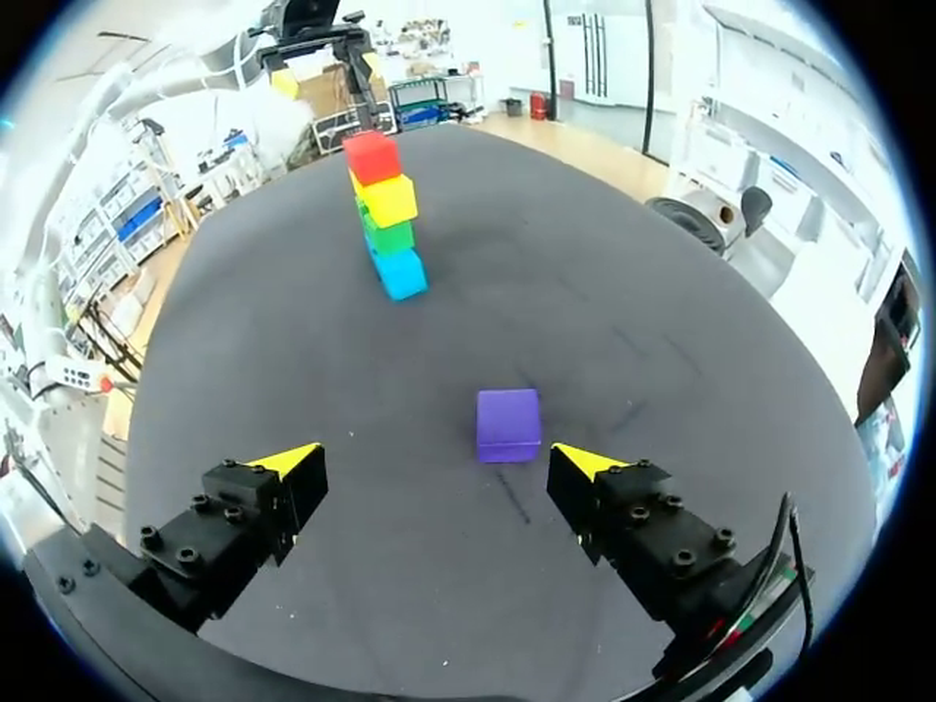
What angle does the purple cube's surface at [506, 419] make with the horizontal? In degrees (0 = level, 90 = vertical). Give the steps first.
Normal (right, down, forward): x=-0.05, y=-0.58, z=-0.82
Up: x=-0.06, y=-0.59, z=-0.80
Result: 1 degree.
